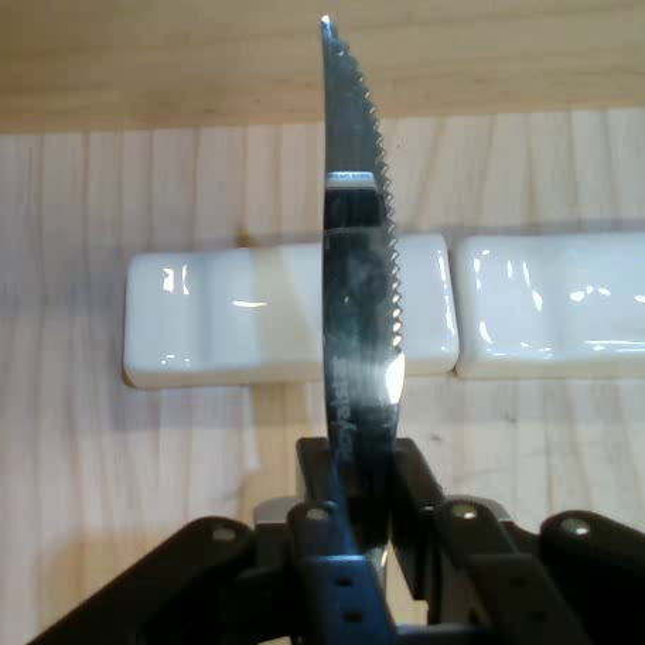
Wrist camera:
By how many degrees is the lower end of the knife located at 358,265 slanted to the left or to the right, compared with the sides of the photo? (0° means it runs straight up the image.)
3 deg right
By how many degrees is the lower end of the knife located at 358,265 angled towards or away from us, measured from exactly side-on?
5 deg towards
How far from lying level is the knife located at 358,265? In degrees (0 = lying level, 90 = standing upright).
13 deg
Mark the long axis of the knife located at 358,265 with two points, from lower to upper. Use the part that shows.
371,504 and 346,15
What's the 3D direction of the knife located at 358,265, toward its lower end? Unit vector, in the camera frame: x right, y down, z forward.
x=0.05, y=1.00, z=-0.01
